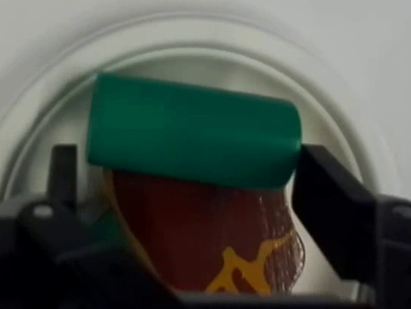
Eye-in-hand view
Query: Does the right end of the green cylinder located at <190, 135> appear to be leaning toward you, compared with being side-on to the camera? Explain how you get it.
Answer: Ends: right <299, 152>; left <89, 118>
Axis, left to right (right, down, forward): x=0.97, y=0.15, z=0.17
Result: no
